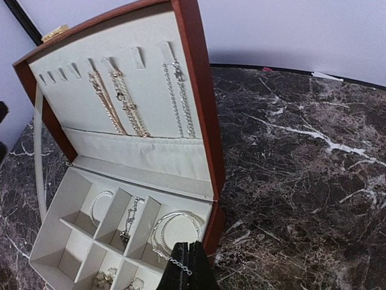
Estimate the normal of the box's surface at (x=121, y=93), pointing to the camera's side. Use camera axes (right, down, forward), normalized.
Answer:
x=-0.35, y=0.65, z=-0.67
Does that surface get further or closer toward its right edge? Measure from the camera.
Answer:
closer
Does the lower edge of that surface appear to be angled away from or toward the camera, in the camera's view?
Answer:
away
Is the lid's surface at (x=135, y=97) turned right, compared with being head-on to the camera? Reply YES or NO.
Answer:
NO
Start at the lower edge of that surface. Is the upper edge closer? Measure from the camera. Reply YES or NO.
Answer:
YES
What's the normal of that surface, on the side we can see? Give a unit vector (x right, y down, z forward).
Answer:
x=-0.35, y=0.65, z=-0.67
